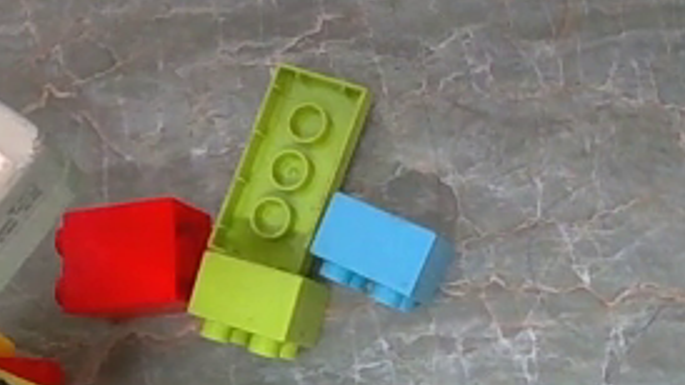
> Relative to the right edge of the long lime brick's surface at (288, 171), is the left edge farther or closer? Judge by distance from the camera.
Farther.
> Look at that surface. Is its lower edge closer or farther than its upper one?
Closer.
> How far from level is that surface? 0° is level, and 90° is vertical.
2°.
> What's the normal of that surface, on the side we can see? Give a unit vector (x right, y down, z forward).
x=-0.24, y=-0.21, z=-0.95
